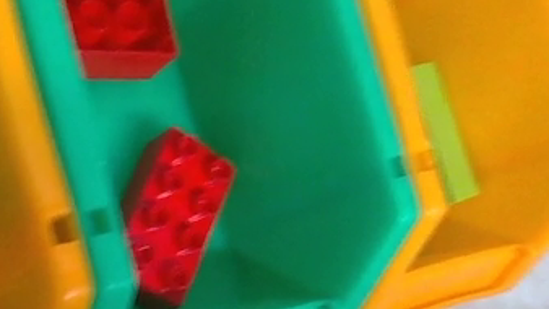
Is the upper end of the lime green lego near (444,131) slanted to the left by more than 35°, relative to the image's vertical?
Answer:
No.
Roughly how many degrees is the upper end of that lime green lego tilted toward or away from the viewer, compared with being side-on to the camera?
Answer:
4° away from the viewer.
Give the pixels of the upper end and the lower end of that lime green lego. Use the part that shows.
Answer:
(421,62) and (466,199)
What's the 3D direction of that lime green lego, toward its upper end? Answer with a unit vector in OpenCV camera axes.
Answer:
x=-0.34, y=-0.93, z=0.13
